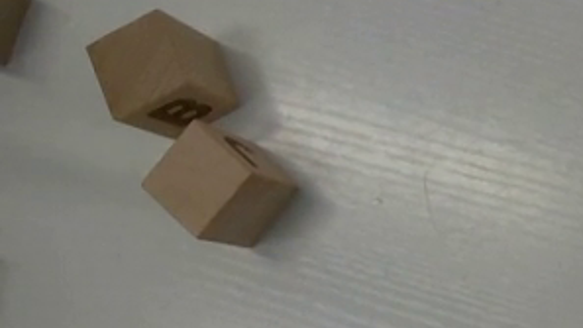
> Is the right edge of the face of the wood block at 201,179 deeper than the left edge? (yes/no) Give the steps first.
Normal (right, down, forward): [-0.51, -0.22, -0.83]
Result: no
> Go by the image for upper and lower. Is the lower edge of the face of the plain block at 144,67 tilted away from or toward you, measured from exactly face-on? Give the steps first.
Normal (right, down, forward): [-0.48, -0.19, -0.86]
Result: toward
